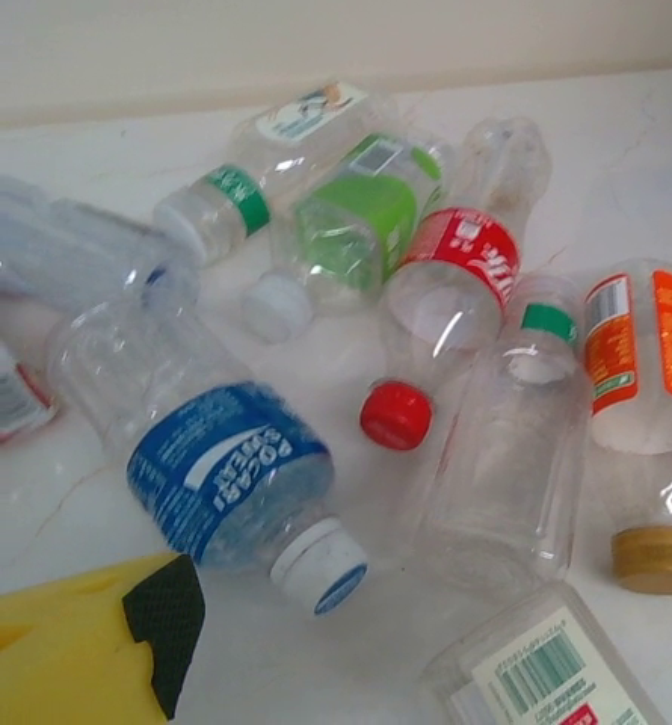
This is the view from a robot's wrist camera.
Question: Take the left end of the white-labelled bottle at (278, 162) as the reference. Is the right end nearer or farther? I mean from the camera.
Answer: Farther.

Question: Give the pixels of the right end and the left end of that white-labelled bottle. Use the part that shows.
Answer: (376, 80) and (178, 246)

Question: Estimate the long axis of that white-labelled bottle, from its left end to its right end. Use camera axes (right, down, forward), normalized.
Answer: (0.63, -0.72, 0.29)

